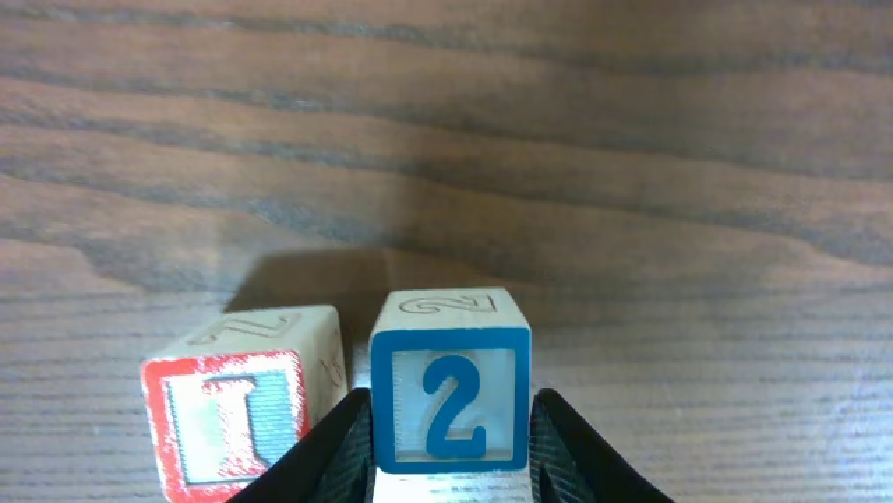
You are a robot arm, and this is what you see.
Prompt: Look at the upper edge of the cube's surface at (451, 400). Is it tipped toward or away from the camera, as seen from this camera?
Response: toward

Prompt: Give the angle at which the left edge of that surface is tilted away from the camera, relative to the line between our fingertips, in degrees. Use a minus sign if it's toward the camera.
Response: -1

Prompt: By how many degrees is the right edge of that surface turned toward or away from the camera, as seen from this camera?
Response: away by 1°

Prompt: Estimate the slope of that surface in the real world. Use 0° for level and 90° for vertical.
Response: 2°

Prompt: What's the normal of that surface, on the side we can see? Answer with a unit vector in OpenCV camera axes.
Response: (0.01, 0.11, -0.99)

